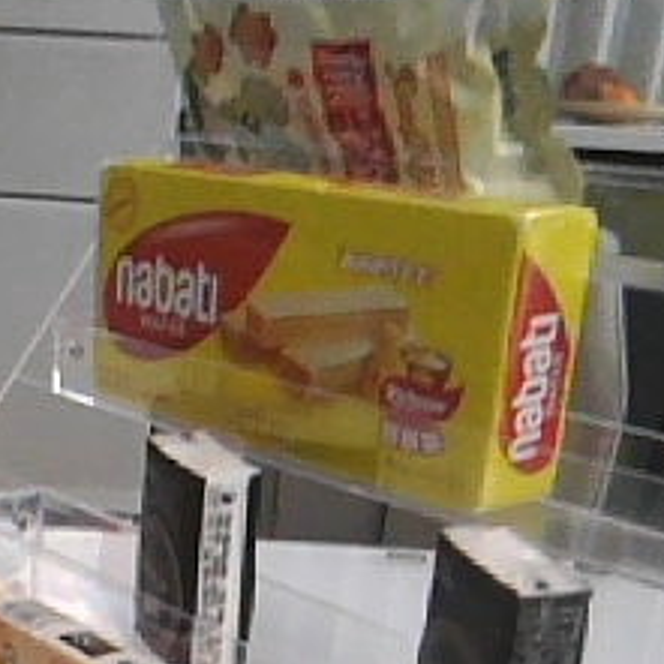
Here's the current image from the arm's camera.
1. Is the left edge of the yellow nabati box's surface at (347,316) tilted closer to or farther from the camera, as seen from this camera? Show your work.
Normal (right, down, forward): x=-0.66, y=0.07, z=-0.75
Result: Farther
